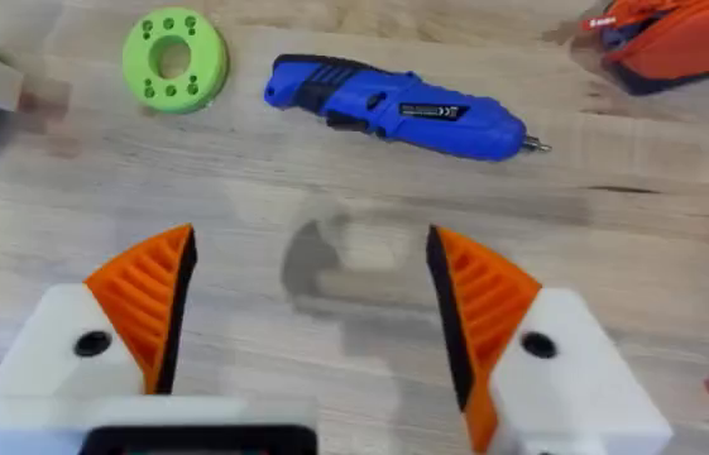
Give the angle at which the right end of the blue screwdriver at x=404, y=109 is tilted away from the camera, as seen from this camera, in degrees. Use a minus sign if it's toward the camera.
-1
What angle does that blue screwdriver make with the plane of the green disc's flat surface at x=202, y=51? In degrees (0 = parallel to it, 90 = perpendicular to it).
1°.
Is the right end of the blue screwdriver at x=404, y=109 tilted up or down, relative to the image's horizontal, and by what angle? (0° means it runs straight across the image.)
Down by 16°.
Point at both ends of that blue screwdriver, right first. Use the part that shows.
x=549, y=150 and x=269, y=71
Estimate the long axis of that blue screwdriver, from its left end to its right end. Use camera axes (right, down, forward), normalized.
(0.95, 0.31, -0.04)
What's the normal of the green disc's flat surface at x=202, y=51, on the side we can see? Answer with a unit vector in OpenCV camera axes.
(-0.03, 0.00, -1.00)
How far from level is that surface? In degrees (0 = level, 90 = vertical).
1°.
